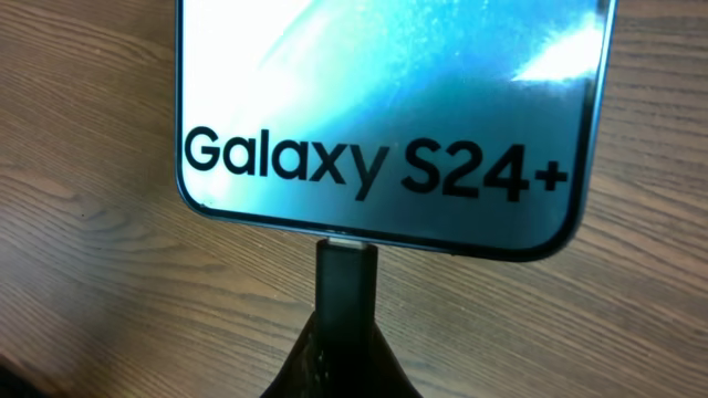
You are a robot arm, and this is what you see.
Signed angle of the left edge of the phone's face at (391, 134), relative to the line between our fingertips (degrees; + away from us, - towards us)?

16

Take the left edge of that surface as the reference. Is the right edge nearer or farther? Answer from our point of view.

Nearer

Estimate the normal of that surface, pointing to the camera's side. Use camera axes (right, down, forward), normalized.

(-0.27, 0.13, -0.95)

